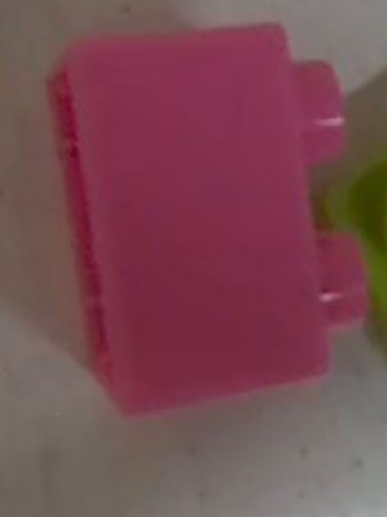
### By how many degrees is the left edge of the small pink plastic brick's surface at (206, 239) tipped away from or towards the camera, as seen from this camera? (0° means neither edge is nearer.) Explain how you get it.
Normal (right, down, forward): (0.14, 0.07, -0.99)
Result: 8° towards

